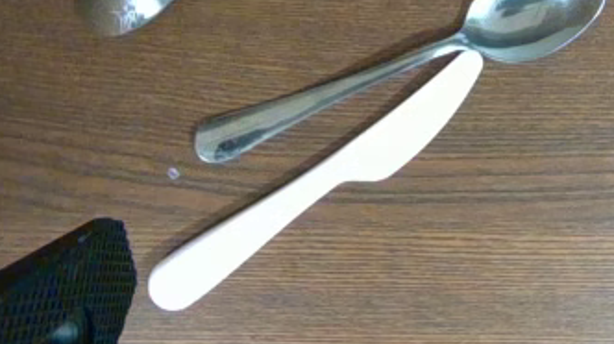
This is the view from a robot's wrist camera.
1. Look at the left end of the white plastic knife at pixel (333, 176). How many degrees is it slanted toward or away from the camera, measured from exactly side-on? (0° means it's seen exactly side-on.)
10 degrees away
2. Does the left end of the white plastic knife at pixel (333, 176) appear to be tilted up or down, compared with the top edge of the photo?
Down
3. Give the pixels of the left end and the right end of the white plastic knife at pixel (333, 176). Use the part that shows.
(150, 296) and (491, 72)
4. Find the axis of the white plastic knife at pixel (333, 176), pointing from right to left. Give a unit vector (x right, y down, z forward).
[-0.83, 0.53, 0.19]
